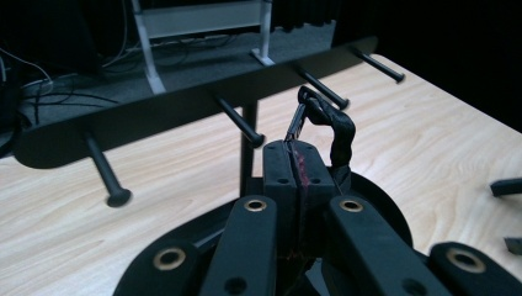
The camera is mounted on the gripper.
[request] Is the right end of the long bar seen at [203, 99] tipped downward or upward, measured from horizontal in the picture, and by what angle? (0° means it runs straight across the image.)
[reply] 17° up
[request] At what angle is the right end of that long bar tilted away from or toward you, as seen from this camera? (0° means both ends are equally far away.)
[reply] 30° away
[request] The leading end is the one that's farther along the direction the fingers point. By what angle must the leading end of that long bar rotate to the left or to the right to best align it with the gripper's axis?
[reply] turn it 54° left
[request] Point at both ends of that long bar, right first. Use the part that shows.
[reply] [359, 52] and [15, 157]
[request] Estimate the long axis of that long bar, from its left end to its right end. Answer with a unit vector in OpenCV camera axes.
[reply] [0.80, -0.36, 0.48]
